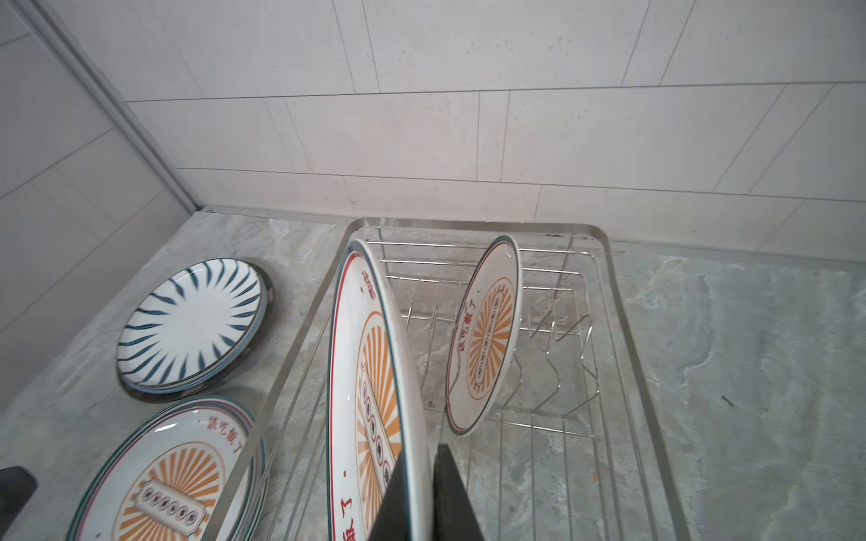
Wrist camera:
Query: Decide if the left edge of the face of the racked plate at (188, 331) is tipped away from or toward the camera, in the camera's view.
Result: Away from the camera.
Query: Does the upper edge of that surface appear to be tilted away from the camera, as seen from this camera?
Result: Yes.
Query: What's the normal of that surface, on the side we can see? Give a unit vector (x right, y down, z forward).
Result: x=-0.07, y=-0.65, z=-0.76
